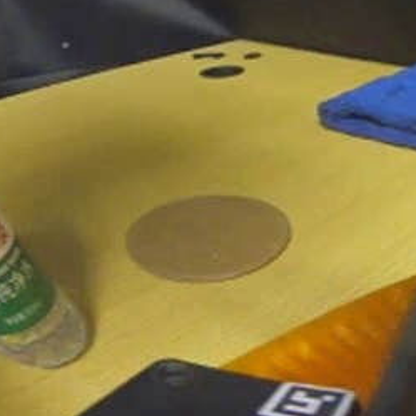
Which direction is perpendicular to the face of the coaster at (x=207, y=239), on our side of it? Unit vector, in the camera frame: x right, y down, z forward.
(-0.22, -0.83, -0.52)
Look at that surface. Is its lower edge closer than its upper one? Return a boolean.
true
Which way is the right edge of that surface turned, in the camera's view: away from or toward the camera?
toward the camera
